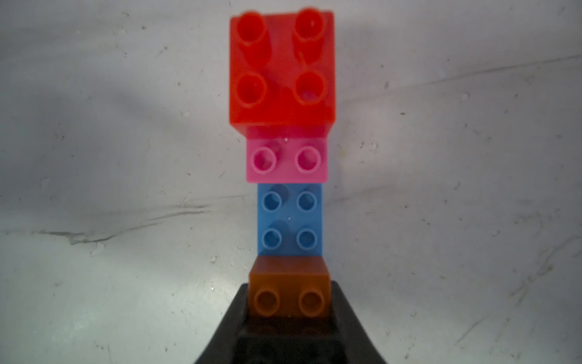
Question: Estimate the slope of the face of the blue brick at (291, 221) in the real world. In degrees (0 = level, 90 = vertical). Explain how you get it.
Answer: Normal (right, down, forward): (-0.04, 0.03, -1.00)
Up: (-0.08, -0.01, -1.00)
Result: 3 degrees.

